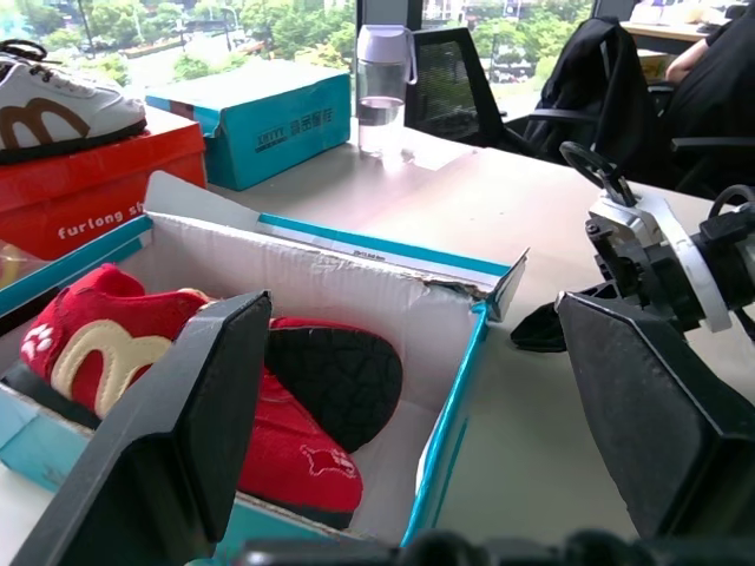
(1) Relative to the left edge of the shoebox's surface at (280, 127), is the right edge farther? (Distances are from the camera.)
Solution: Yes
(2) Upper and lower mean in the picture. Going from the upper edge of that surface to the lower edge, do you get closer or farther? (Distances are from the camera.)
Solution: Farther
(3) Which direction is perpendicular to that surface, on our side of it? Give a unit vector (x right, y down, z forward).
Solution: [0.86, 0.32, -0.41]
